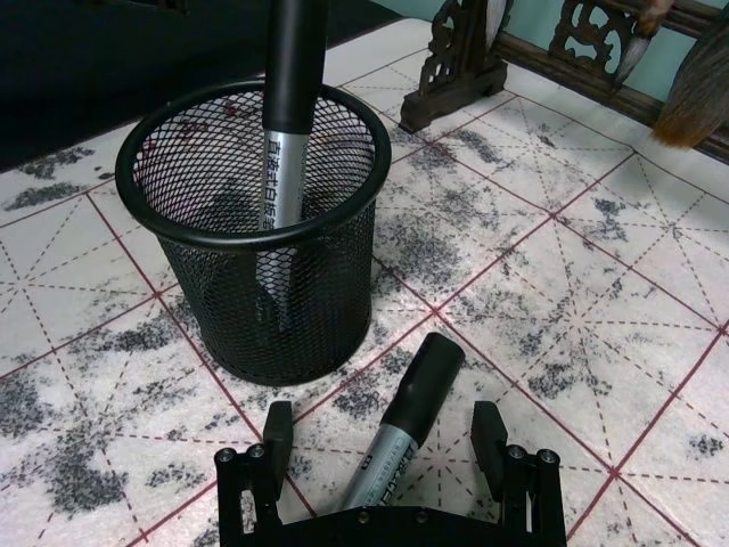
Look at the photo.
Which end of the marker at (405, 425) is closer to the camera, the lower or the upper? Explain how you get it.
Ends: upper (449, 339); lower (356, 520)
Axis, lower to upper (right, down, forward): [0.49, -0.70, 0.51]
Result: lower
